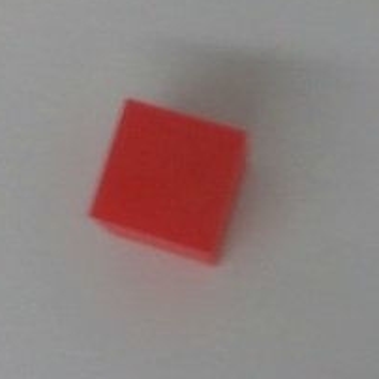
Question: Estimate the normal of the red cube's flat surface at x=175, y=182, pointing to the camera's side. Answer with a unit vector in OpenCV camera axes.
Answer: x=-0.09, y=-0.23, z=-0.97

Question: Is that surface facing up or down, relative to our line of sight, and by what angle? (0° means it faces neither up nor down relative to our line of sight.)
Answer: 14° up.

